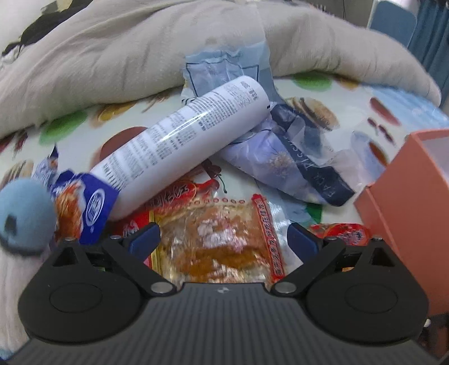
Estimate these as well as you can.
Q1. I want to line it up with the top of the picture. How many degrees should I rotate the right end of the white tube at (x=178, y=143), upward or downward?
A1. turn it 35° down

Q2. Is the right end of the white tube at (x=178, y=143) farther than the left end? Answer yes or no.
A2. yes

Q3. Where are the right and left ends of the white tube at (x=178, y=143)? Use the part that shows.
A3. (x=263, y=89) and (x=98, y=204)

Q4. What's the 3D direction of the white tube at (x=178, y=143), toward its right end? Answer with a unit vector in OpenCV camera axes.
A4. x=0.77, y=-0.60, z=0.21

